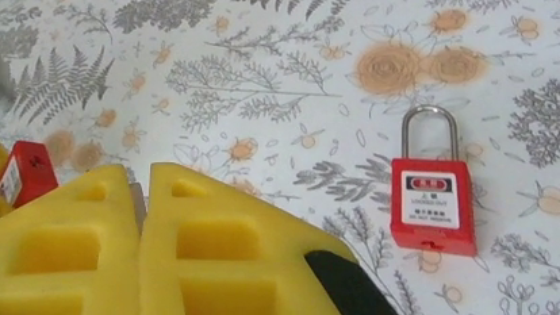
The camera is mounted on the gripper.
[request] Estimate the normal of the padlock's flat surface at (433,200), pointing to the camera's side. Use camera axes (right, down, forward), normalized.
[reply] [-0.31, -0.45, -0.84]
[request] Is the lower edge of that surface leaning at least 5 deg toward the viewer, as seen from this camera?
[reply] yes
